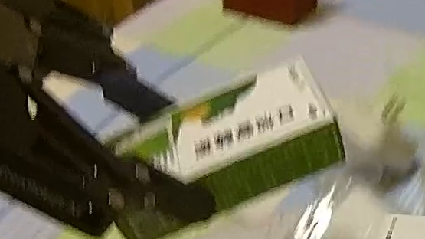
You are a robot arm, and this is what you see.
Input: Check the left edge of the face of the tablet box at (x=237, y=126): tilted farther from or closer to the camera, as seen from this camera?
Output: Farther
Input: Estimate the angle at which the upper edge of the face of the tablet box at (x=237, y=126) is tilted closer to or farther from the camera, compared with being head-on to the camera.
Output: 48° farther
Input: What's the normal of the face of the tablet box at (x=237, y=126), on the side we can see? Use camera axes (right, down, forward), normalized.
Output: x=-0.33, y=-0.72, z=-0.61
